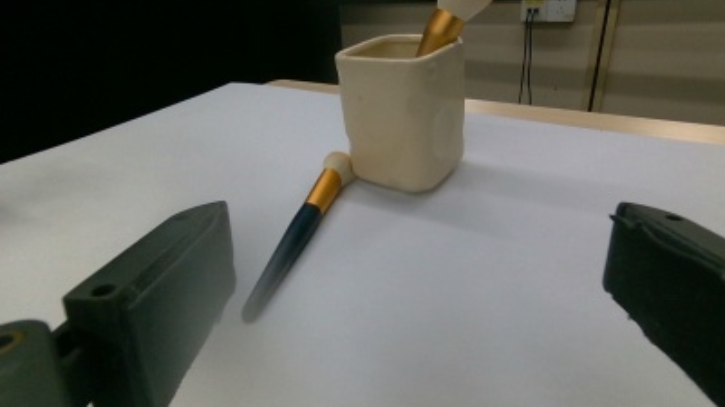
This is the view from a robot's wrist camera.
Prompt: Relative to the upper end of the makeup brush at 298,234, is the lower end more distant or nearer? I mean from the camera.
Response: Nearer.

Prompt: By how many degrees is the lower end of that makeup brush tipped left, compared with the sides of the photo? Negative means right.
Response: 33

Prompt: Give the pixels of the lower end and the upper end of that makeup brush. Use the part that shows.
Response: 243,319 and 348,156

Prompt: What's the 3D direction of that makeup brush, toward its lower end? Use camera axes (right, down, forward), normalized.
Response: x=-0.32, y=0.63, z=-0.71

